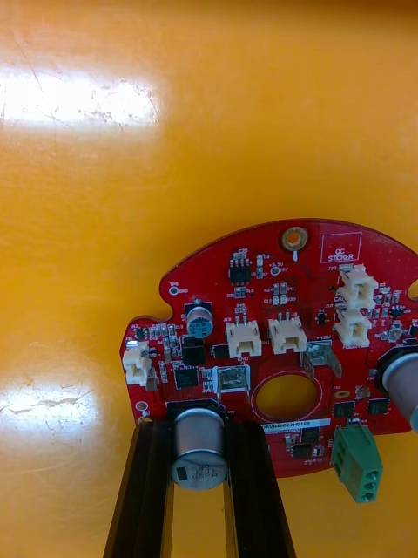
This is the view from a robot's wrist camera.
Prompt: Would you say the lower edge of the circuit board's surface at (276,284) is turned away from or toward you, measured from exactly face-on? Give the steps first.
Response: Normal (right, down, forward): [0.06, 0.39, -0.92]
Result: Away

